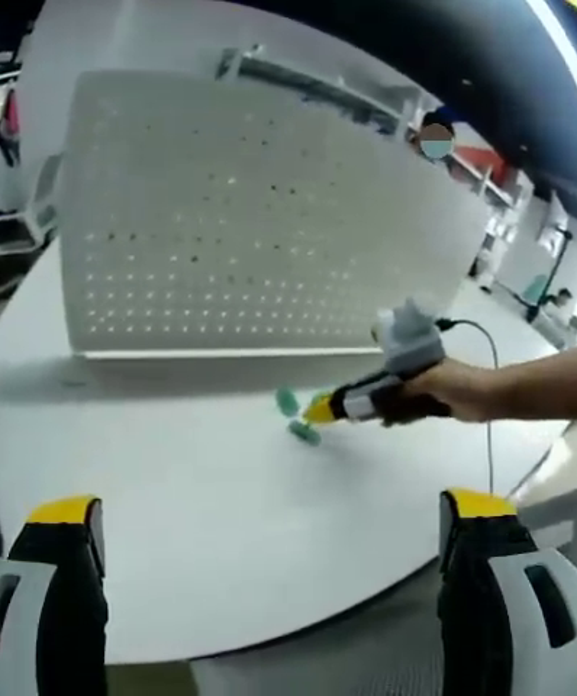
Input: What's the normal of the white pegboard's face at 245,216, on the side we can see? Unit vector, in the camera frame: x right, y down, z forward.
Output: (0.37, 0.62, -0.69)
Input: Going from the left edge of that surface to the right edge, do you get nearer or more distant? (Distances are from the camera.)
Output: More distant
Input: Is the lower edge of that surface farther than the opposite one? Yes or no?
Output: Yes
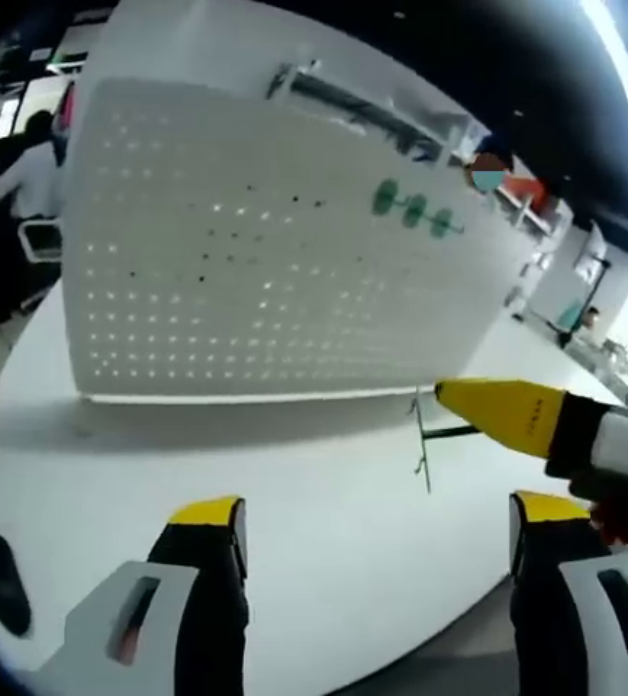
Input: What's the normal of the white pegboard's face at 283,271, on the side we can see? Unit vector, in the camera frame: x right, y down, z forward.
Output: (0.36, 0.58, -0.73)
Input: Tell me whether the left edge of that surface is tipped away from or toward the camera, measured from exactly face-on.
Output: Toward the camera
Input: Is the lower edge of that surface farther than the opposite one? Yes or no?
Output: Yes
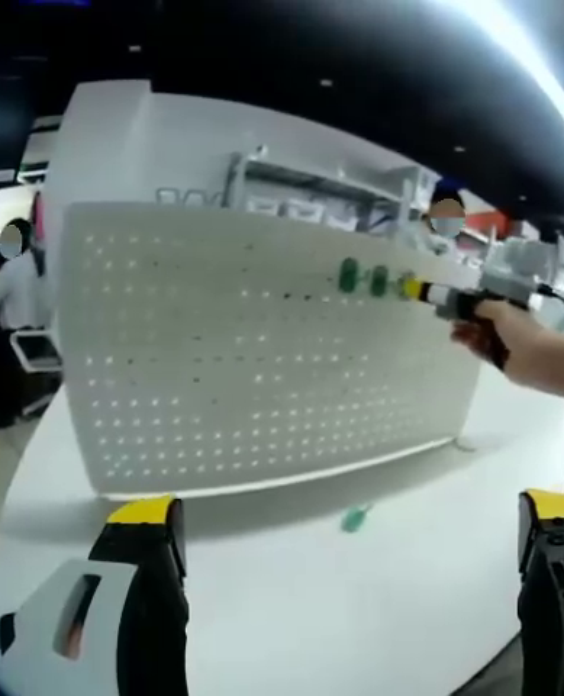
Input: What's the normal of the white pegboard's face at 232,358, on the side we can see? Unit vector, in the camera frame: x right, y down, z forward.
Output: (0.34, 0.31, -0.89)
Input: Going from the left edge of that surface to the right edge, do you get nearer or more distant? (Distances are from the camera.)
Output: More distant
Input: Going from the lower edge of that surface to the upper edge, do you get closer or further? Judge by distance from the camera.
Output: Closer
